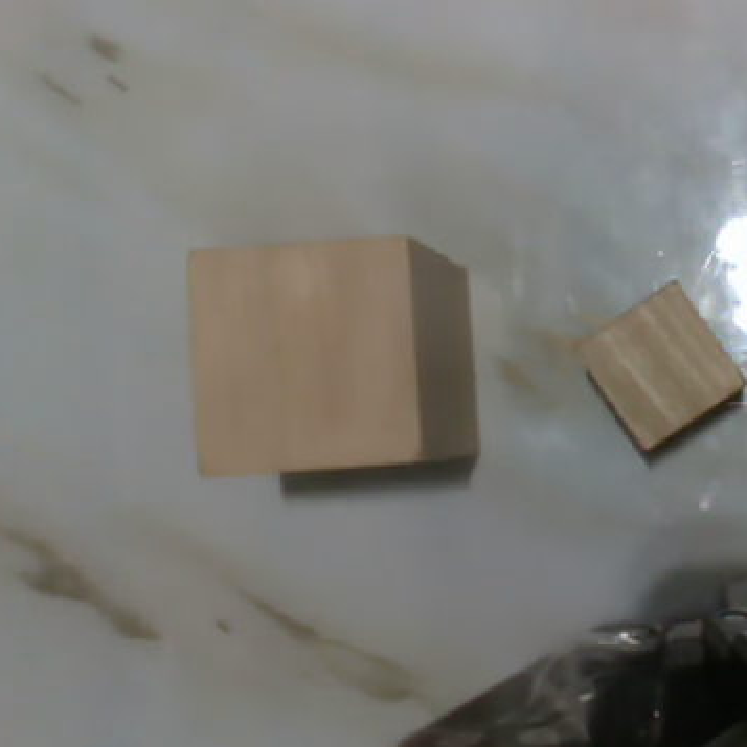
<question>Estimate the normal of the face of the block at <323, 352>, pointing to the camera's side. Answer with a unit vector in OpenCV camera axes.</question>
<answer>x=-0.34, y=-0.06, z=-0.94</answer>
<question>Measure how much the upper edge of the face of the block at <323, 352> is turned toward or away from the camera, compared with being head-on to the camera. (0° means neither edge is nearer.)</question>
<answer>Away from the camera by 5 degrees.</answer>
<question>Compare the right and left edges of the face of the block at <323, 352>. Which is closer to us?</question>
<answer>The right edge.</answer>
